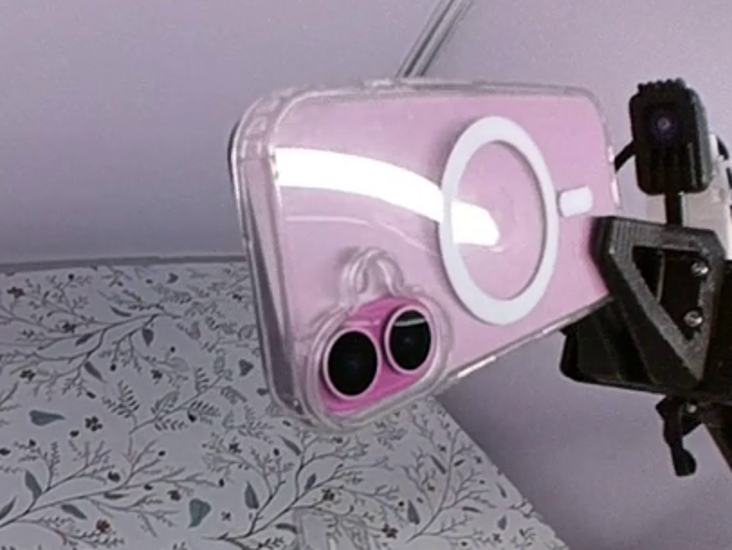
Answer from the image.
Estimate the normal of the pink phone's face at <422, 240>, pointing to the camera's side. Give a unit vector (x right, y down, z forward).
(0.65, -0.04, -0.76)
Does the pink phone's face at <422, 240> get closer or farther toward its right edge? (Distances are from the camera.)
Farther.
